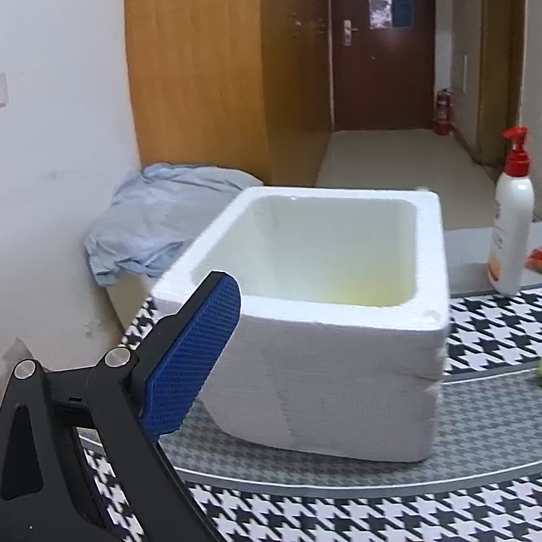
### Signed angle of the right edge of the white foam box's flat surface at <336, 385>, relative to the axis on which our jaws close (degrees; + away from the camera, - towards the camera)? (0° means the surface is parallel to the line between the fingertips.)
-3

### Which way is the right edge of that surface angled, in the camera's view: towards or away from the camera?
Towards.

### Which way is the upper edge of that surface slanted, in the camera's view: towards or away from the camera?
Towards.

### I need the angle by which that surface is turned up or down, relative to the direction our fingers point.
4 degrees down.

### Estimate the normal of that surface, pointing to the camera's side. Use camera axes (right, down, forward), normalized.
[-0.32, 0.58, -0.75]

